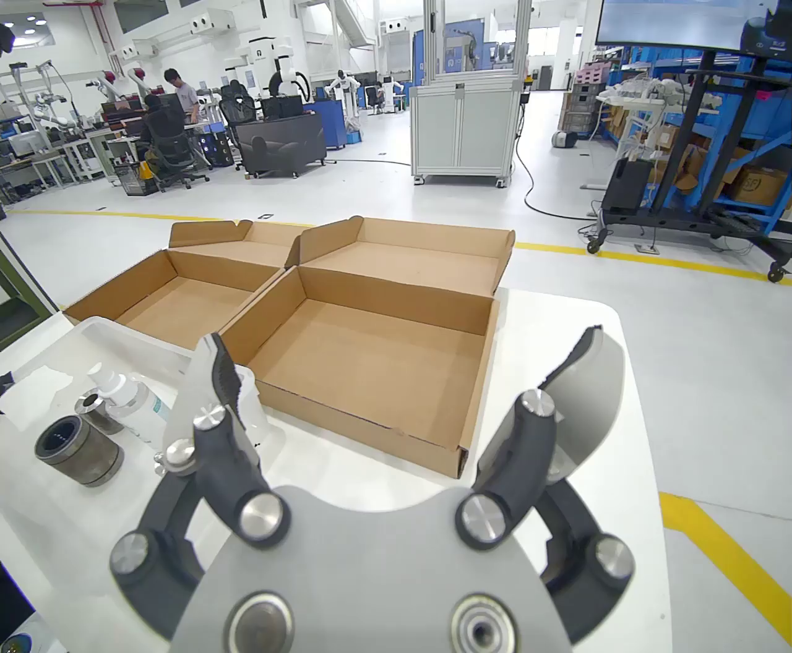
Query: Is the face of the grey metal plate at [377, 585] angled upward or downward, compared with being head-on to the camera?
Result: Up.
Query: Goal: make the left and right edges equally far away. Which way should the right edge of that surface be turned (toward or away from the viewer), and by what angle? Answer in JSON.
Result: {"turn": "none", "degrees": 0}
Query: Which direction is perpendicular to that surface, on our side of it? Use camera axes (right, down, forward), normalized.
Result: [0.03, -0.83, -0.56]
